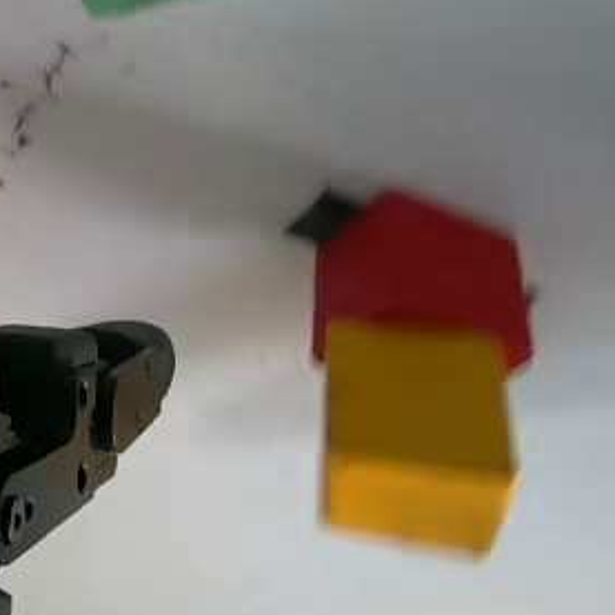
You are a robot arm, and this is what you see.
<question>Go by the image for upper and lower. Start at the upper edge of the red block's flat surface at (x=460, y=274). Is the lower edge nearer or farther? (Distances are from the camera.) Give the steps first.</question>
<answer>Normal (right, down, forward): [0.49, -0.52, -0.70]
Result: nearer</answer>
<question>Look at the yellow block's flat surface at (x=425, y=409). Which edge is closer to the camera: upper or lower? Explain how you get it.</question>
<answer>Normal (right, down, forward): [0.04, -0.62, -0.79]
Result: lower</answer>
